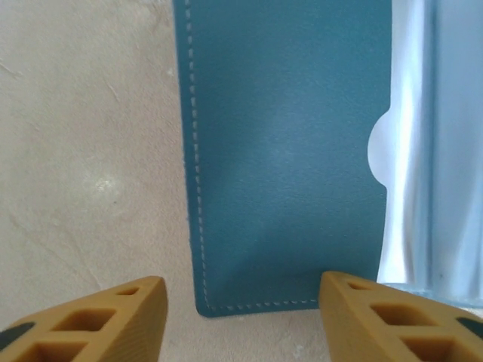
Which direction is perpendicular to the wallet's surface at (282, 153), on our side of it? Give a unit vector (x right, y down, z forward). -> x=-0.05, y=0.14, z=-0.99
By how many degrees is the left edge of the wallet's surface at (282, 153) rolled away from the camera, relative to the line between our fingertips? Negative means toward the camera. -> 3
